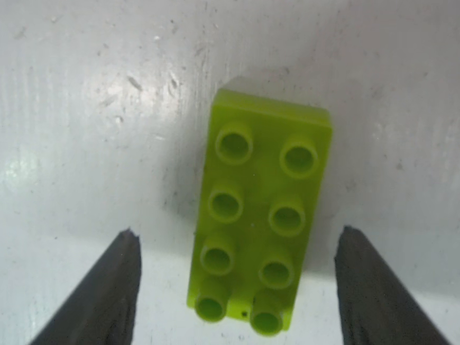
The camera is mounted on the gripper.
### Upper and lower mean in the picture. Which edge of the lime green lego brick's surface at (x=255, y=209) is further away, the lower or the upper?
the lower edge

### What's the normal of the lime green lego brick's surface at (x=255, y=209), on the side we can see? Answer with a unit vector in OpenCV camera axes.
(-0.02, 0.52, -0.85)

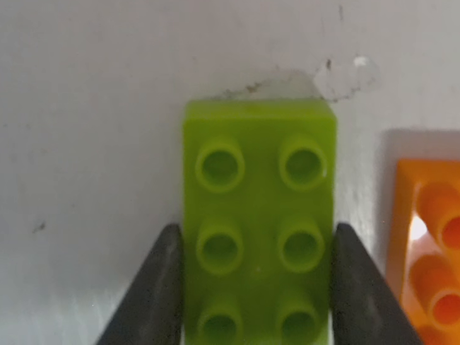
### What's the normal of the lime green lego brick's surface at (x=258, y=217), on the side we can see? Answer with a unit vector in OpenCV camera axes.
(-0.01, 0.43, -0.90)

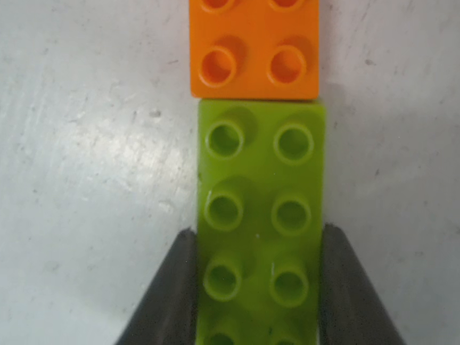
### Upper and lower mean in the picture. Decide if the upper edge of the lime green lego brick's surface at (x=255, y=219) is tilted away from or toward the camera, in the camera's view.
toward the camera

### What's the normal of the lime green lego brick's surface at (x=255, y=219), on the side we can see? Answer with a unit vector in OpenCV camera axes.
(-0.05, 0.36, -0.93)

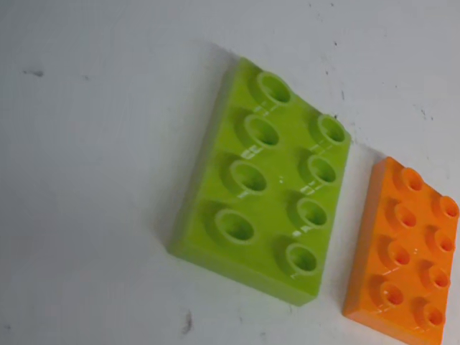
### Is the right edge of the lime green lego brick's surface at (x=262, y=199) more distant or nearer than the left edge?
more distant

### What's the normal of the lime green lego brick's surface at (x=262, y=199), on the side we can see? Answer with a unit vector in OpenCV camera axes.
(0.42, -0.41, -0.81)

